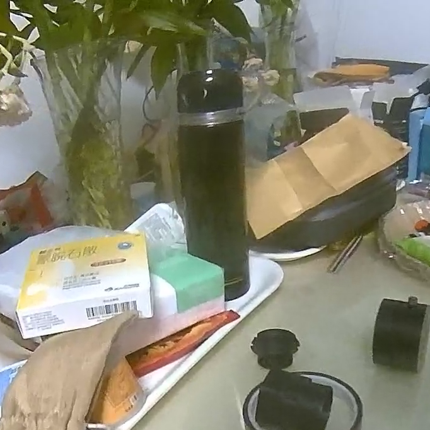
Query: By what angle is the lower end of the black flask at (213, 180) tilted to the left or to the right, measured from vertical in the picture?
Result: Right by 6°.
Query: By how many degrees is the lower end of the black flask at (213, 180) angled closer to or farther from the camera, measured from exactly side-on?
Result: Farther by 15°.
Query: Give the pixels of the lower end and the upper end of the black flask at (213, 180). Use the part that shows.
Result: (227, 300) and (203, 61)
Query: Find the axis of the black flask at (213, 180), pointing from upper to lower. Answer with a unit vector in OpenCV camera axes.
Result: (0.12, 0.94, 0.32)
